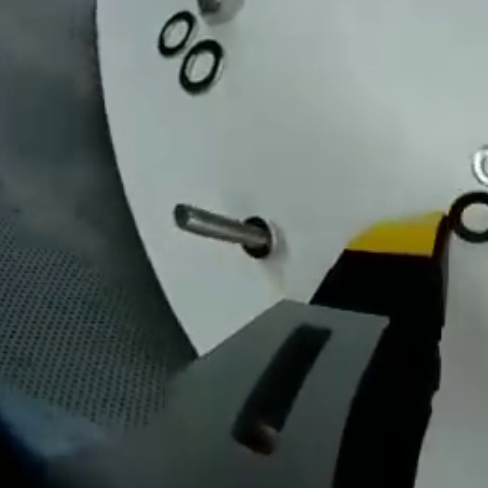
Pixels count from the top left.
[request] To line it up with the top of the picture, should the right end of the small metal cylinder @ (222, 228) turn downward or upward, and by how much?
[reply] Turn it 16° upward.
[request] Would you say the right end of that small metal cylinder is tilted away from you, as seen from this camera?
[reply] Yes.
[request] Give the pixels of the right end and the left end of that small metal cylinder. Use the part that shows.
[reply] (272, 241) and (173, 212)
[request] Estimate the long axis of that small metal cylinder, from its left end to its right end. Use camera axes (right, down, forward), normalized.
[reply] [0.55, 0.09, 0.83]
